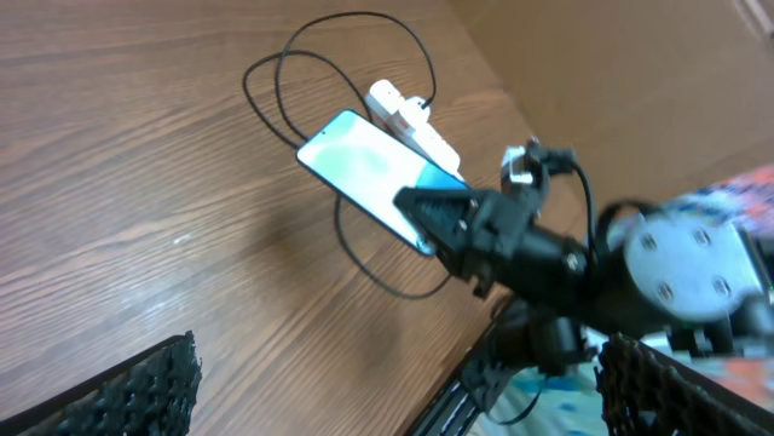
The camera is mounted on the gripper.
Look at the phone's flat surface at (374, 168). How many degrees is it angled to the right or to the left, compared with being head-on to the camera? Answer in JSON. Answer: {"direction": "left", "degrees": 6}
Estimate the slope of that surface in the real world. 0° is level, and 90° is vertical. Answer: 38°
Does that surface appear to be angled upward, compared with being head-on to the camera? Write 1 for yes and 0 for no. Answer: 1
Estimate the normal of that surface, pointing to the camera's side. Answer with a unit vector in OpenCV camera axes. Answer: (-0.06, -0.39, -0.92)
